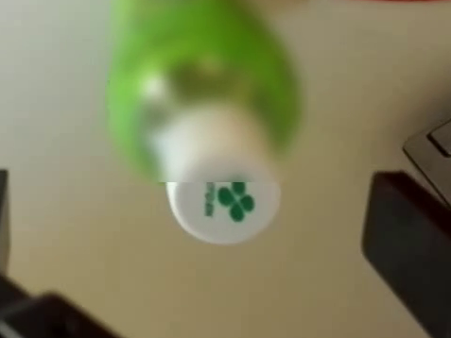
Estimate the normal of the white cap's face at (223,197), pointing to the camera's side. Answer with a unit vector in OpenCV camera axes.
x=0.10, y=0.45, z=-0.89
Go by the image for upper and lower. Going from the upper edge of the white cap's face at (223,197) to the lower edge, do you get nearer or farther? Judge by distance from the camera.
farther
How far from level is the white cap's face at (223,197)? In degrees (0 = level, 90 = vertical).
3 degrees
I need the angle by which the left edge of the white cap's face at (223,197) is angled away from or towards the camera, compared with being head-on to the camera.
towards the camera by 7 degrees
